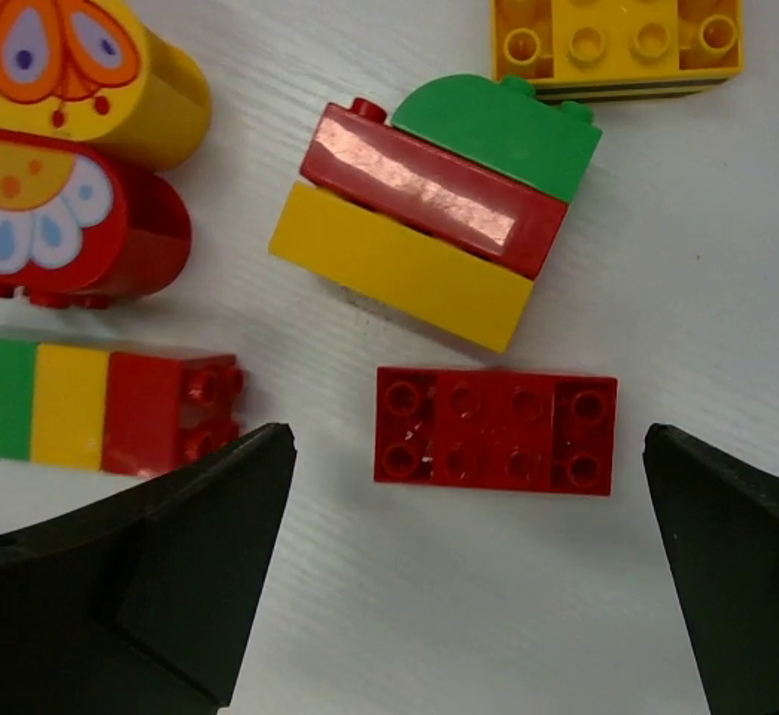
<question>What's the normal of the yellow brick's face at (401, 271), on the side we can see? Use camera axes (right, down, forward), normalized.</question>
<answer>[-0.19, 0.06, -0.98]</answer>
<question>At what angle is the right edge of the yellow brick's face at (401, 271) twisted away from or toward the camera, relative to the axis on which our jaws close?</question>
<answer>toward by 3°</answer>
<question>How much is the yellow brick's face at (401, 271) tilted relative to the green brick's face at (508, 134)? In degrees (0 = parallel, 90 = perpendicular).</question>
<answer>0°</answer>
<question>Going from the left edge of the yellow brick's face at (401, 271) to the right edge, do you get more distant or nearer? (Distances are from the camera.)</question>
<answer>nearer</answer>
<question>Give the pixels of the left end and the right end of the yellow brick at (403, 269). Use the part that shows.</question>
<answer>(281, 214) and (517, 321)</answer>
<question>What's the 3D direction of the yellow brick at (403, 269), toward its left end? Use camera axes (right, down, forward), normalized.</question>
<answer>[-0.90, -0.42, 0.15]</answer>
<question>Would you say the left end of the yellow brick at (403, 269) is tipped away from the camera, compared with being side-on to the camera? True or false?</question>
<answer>true</answer>
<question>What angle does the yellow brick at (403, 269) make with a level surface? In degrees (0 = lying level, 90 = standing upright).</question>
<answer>0°</answer>
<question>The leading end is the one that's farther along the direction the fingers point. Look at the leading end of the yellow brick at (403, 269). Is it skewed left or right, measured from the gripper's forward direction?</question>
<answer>left</answer>
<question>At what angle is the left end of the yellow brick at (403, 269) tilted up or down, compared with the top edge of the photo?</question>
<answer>up by 24°</answer>
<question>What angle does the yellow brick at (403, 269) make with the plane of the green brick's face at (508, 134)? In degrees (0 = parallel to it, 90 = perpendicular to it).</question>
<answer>0°</answer>
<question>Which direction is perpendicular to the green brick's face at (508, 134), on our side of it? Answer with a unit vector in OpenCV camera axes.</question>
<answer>[-0.19, 0.06, -0.98]</answer>
